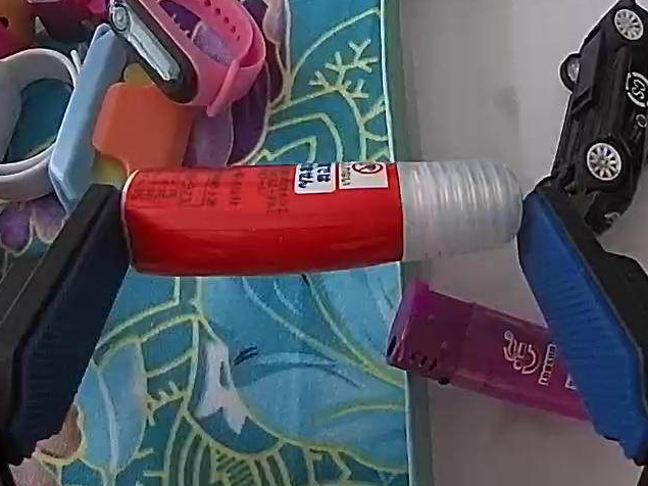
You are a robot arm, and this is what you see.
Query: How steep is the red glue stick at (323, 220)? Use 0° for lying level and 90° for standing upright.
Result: 10 deg.
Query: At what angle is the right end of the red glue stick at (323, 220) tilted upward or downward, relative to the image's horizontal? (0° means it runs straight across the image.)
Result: Up by 3 deg.
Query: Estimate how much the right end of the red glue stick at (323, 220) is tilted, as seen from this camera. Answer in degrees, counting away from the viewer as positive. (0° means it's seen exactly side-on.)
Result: 1
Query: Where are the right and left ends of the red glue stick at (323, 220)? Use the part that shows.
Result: (522, 203) and (123, 224)
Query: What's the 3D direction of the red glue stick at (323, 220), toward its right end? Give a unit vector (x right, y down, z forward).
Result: x=1.00, y=-0.05, z=0.01
